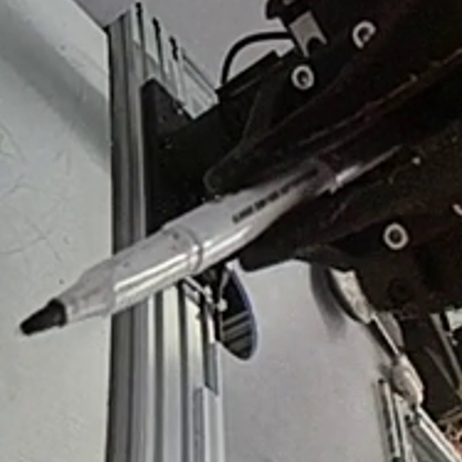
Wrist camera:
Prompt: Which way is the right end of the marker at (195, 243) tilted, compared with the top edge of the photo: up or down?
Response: Up

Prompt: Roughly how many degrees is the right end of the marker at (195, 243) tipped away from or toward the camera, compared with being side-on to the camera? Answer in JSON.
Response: {"direction": "away", "degrees": 44}

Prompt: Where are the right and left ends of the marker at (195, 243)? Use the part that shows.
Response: (365, 146) and (20, 329)

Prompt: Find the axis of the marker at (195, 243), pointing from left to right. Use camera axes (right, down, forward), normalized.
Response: (0.64, -0.33, 0.69)

